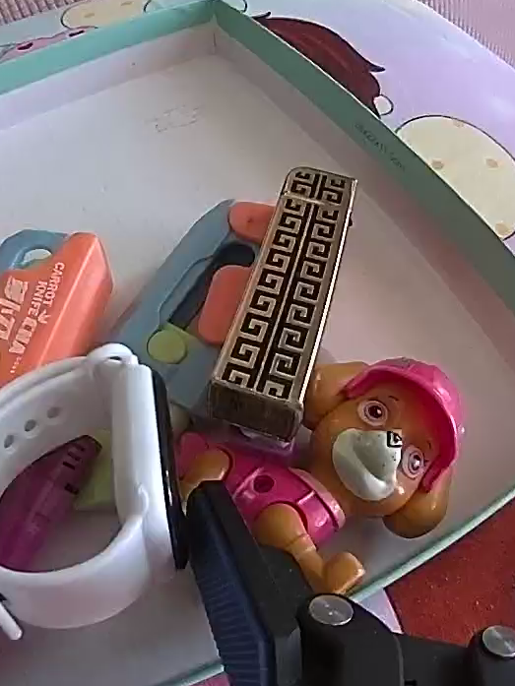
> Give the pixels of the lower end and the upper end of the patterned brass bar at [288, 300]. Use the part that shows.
[244, 431] and [325, 168]
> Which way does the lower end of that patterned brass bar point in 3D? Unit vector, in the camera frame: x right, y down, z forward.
(-0.27, 0.75, -0.60)
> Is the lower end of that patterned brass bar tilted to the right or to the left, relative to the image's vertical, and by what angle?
To the left by 17 degrees
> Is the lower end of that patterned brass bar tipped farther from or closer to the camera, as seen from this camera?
Closer to the camera
